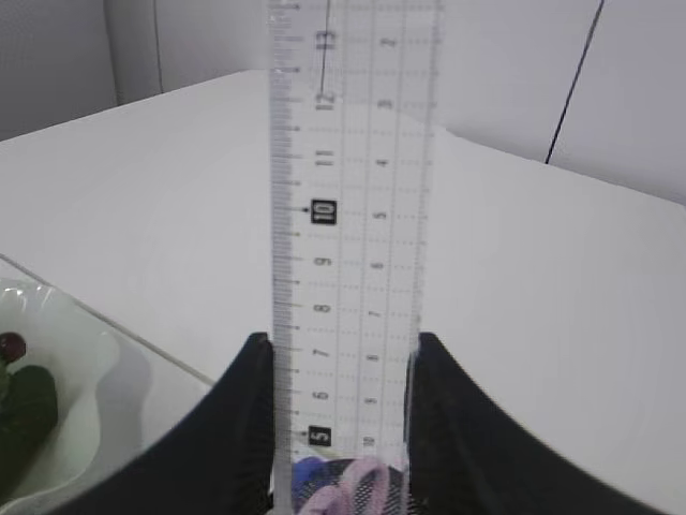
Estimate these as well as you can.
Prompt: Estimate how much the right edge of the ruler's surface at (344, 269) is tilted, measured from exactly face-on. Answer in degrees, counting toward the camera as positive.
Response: 4

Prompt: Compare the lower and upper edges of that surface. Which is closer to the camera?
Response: upper

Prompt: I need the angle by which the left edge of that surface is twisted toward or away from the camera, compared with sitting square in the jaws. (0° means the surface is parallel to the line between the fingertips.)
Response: 5 degrees away

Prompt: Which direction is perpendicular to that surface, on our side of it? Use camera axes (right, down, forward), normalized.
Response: x=-0.07, y=0.30, z=-0.95

